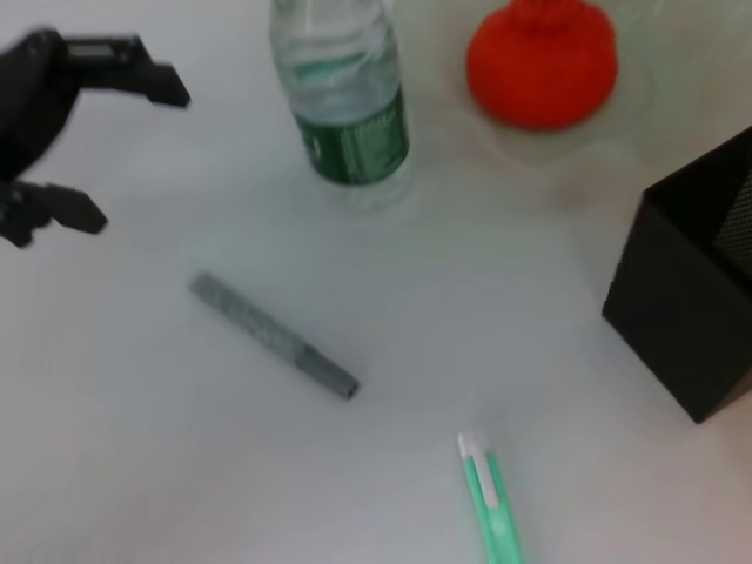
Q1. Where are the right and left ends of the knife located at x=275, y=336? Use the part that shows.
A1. x=355, y=393 and x=193, y=278

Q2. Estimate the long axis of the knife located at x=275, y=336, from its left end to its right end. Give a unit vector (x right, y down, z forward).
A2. x=0.78, y=0.49, z=-0.40

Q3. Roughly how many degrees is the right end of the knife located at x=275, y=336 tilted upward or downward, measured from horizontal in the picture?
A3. Down by 35 degrees

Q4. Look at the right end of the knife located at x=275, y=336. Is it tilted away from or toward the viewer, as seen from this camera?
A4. Toward

